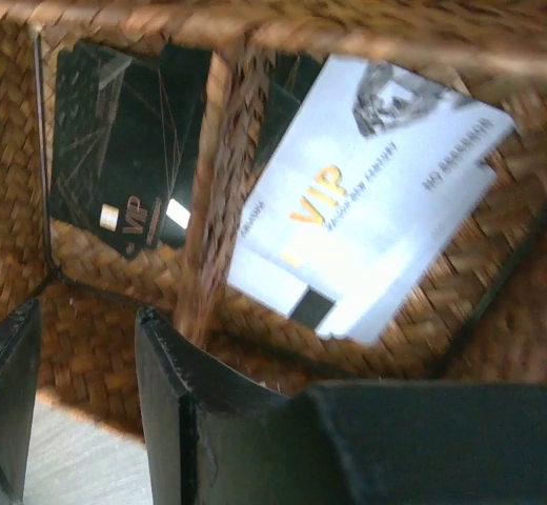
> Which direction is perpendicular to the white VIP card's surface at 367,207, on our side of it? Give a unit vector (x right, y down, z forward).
[-0.17, 0.52, -0.84]
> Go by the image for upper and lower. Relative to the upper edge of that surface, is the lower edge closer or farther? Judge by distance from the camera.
farther
